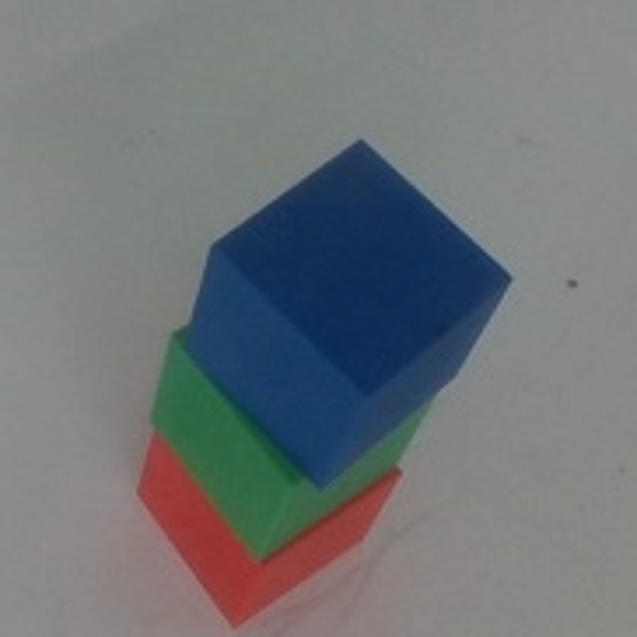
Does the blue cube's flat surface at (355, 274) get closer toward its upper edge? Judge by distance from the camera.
No.
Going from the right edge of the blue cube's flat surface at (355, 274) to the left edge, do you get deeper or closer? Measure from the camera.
Closer.
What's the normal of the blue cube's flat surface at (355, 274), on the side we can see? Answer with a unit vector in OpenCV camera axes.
[0.16, -0.46, -0.87]
